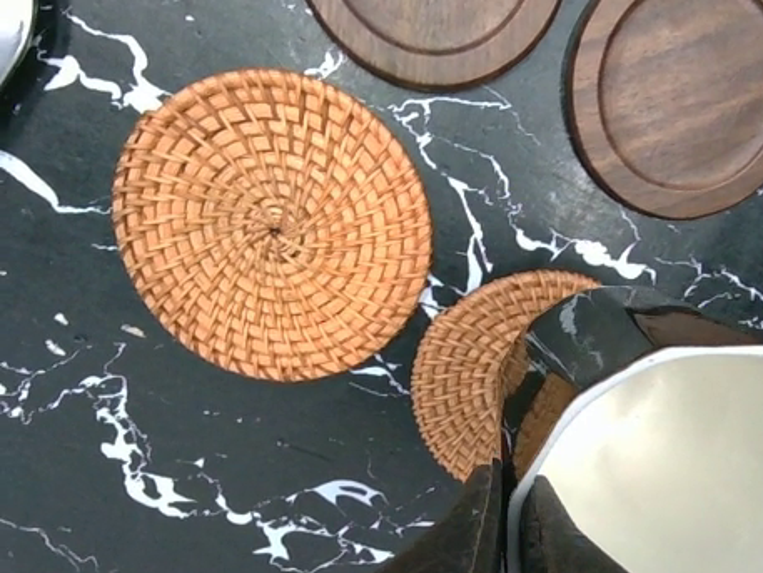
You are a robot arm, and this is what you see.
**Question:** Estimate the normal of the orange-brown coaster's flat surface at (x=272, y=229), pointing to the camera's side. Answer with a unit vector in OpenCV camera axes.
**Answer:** x=-0.06, y=0.18, z=-0.98

